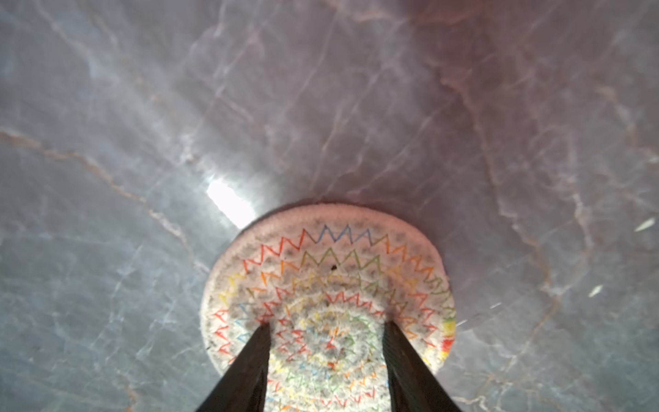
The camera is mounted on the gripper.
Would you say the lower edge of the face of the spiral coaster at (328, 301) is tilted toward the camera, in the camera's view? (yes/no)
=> no
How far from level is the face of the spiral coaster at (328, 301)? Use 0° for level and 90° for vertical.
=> 2°
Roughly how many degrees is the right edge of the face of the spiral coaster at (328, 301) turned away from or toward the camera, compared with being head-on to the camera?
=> 0°
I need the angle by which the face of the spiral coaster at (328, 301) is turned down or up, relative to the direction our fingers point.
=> up by 8°
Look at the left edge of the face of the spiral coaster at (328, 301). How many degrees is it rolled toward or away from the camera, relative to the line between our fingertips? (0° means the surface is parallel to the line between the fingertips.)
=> 0°
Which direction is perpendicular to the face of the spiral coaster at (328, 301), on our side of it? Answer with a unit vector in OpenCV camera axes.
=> x=0.01, y=0.32, z=-0.95
